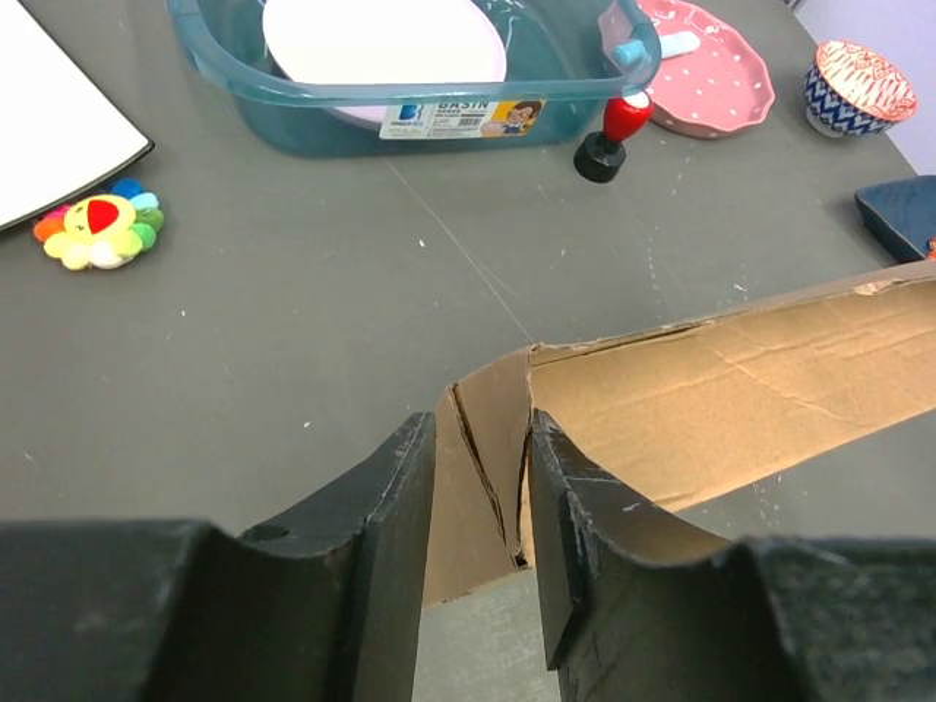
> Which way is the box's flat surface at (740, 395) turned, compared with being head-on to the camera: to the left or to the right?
To the right.
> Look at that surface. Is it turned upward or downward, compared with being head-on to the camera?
Upward.
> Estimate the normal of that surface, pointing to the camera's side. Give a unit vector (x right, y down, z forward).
(0.22, -0.38, -0.90)
